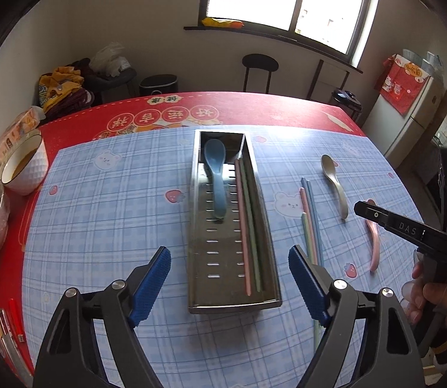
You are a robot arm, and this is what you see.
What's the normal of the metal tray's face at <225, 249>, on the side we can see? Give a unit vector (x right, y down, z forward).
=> [0.08, -0.59, -0.81]
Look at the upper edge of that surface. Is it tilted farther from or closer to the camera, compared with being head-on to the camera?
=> Farther from the camera.
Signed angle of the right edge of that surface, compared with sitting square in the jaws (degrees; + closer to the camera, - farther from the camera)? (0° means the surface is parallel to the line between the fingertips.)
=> -5
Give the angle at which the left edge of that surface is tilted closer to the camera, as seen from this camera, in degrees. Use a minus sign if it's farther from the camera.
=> 5
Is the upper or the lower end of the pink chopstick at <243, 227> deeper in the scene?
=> The upper end.
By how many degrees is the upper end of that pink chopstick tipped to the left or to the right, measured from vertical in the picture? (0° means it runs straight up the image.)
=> 5° to the left.
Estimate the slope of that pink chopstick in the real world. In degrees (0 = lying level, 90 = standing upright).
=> 1°.
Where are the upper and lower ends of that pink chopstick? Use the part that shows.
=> <236, 159> and <248, 295>
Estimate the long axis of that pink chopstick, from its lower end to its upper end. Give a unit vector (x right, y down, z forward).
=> [-0.03, -0.82, 0.57]
